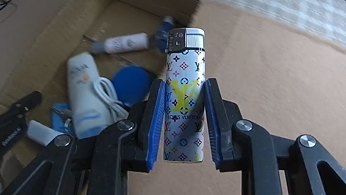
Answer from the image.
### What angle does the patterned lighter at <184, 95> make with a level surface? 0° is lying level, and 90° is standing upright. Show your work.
Ends: upper <187, 27>; lower <180, 162>
Axis, lower to upper (right, down, forward): (0.06, -1.00, 0.00)
Up: (-0.13, -0.27, -0.95)
Result: 15°.

